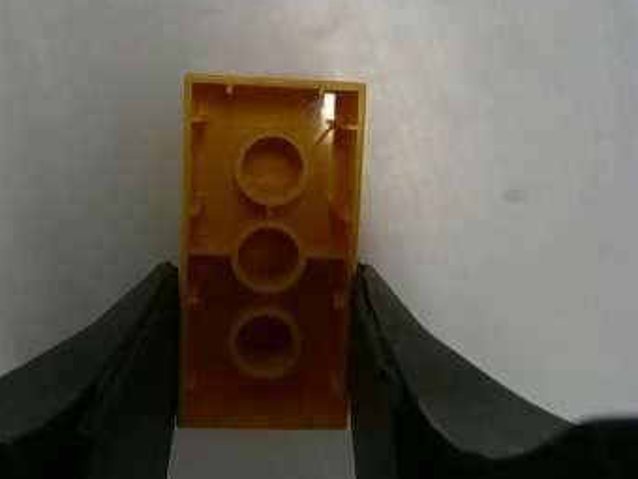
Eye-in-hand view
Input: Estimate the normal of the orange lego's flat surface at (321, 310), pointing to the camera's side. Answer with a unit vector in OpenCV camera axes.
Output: (0.09, 0.11, -0.99)
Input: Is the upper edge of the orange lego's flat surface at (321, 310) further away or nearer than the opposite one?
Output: Nearer.
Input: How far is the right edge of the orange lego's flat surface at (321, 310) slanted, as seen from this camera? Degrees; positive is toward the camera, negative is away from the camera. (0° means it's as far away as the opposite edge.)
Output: -6
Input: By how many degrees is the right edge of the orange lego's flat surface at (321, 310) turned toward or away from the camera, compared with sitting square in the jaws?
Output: 4° away from the camera.
